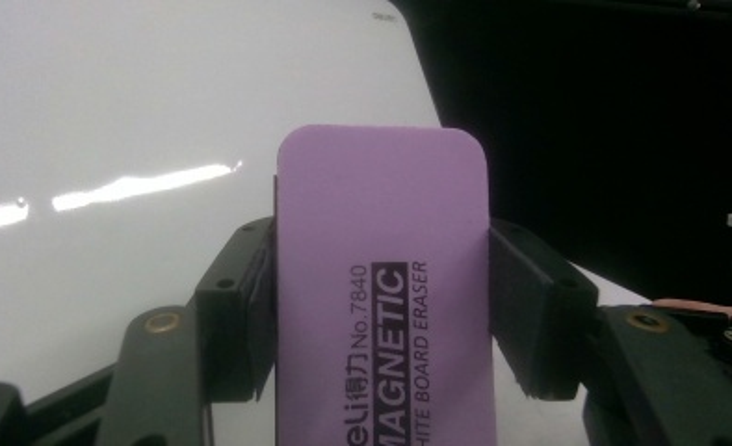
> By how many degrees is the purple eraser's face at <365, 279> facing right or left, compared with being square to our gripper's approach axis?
3° right
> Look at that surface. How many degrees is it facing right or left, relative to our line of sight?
6° right
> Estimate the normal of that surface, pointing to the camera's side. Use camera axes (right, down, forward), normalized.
(0.11, -0.21, -0.97)
